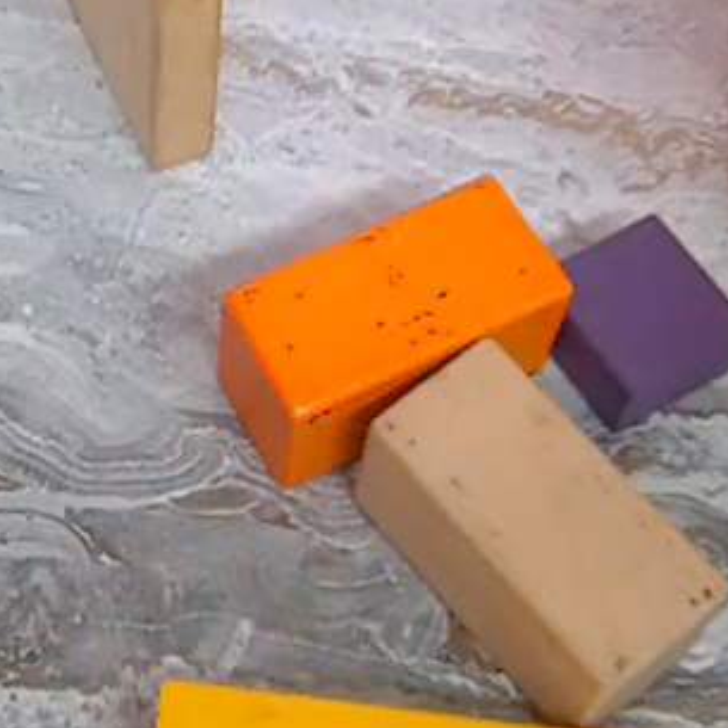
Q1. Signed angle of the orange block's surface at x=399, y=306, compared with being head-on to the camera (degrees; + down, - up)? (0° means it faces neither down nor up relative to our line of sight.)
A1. -33

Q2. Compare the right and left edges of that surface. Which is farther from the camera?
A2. The right edge.

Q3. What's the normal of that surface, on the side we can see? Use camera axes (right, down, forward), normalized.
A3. x=0.11, y=-0.51, z=-0.86

